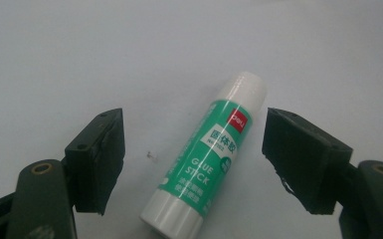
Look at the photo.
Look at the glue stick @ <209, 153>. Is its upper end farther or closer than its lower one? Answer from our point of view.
Farther
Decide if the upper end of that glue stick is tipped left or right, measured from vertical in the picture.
Right
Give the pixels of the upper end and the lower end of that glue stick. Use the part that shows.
<253, 74> and <163, 235>
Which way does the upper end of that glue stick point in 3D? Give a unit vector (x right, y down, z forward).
x=0.49, y=-0.76, z=0.43
